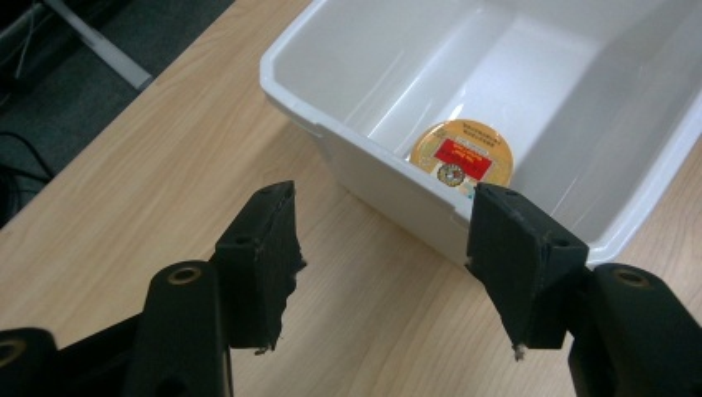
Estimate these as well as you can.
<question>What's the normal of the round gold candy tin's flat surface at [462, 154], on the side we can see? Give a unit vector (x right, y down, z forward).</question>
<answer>x=-0.20, y=-0.35, z=-0.92</answer>
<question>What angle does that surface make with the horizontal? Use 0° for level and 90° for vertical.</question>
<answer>1 degree</answer>
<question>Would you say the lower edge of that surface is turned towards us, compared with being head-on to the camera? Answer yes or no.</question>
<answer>Yes</answer>
